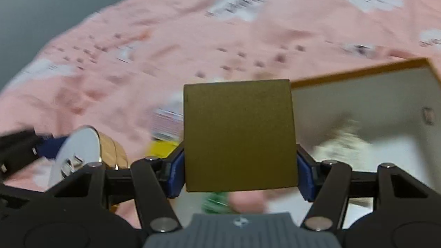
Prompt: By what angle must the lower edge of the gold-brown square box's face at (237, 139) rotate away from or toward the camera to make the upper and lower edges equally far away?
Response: Turn it away from the camera by 3 deg.

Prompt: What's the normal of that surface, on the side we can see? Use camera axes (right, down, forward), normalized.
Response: x=-0.09, y=-0.12, z=-0.99

